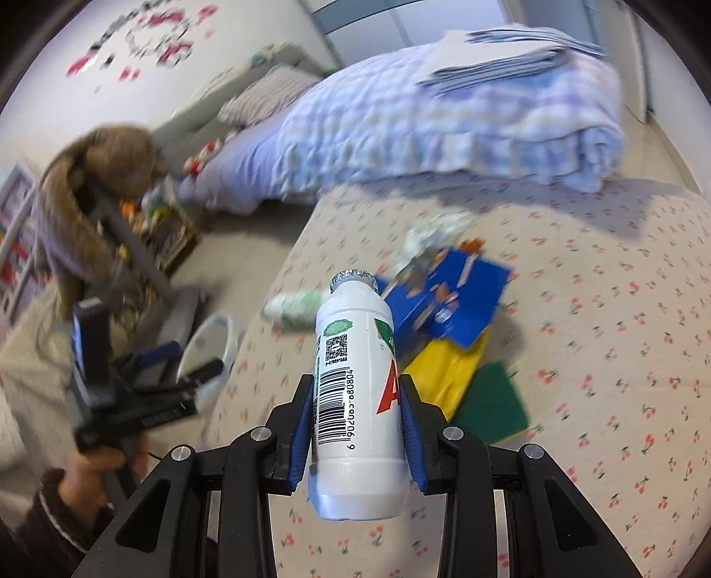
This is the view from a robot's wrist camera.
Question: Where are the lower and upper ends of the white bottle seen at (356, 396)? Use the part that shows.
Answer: (363, 520) and (349, 270)

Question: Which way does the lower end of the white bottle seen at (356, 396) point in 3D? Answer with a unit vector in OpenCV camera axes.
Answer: (0.05, 0.72, -0.69)

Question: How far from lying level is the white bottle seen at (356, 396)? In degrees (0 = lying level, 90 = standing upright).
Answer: 3°

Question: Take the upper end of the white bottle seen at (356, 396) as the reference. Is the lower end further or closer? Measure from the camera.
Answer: closer

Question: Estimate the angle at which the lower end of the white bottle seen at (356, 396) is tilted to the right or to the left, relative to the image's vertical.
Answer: 3° right

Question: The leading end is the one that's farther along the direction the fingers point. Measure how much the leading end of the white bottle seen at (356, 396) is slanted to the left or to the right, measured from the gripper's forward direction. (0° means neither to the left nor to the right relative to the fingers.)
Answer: 4° left

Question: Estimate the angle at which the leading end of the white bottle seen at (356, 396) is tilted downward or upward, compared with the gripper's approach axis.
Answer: 36° up

